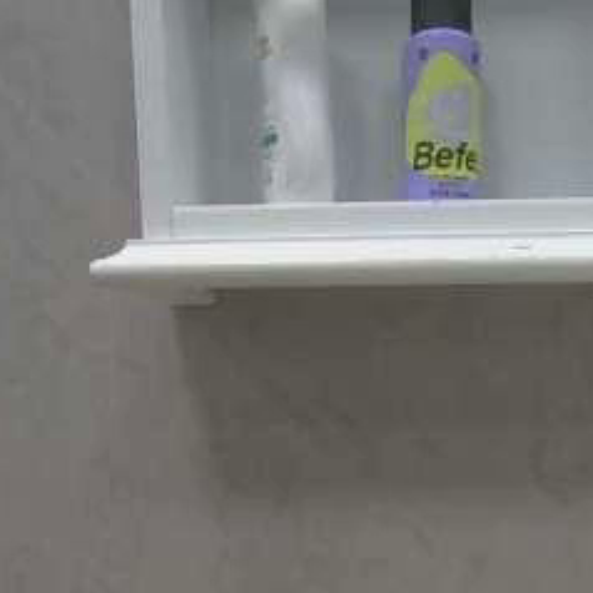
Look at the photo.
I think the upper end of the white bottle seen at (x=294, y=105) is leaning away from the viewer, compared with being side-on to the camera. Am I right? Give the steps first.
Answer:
Ends: upper (x=286, y=1); lower (x=302, y=201)
Axis, lower to upper (right, down, forward): [-0.06, -0.97, 0.24]
Result: Yes.
